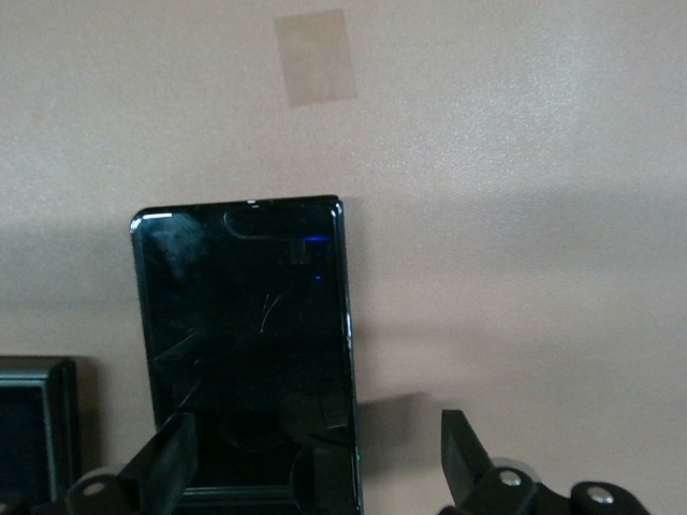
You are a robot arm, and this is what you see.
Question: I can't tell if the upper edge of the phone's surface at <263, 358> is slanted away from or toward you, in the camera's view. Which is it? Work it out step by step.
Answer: Normal (right, down, forward): [0.03, 0.12, -0.99]
Result: toward

